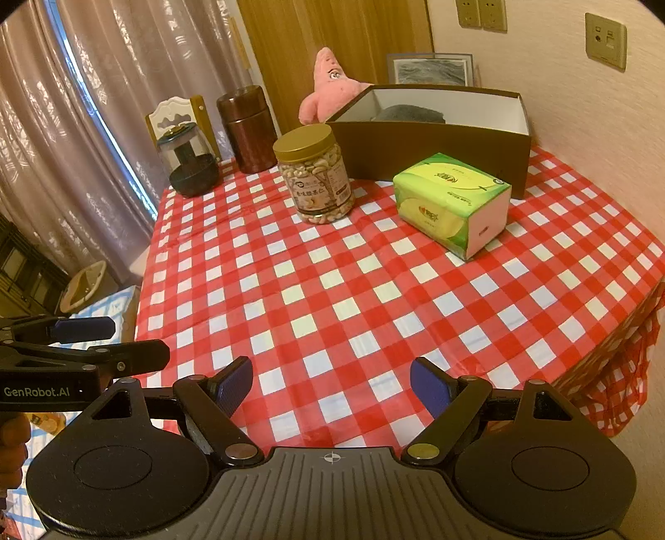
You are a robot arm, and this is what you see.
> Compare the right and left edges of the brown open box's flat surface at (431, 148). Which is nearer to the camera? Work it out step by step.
Normal (right, down, forward): (-0.42, 0.74, -0.53)
Result: Right
